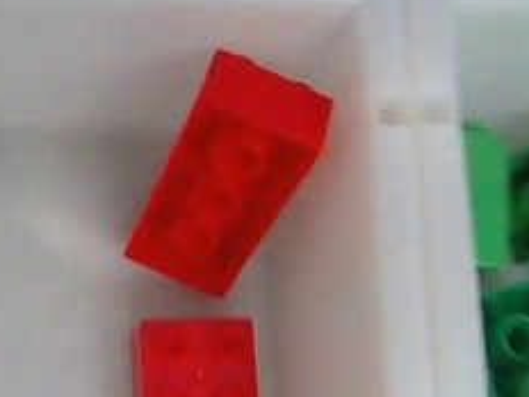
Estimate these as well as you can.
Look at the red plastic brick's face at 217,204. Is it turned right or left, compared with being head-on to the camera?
left
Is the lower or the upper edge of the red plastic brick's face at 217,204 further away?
the lower edge
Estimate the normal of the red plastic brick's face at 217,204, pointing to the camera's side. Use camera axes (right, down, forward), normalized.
(-0.25, 0.64, -0.73)
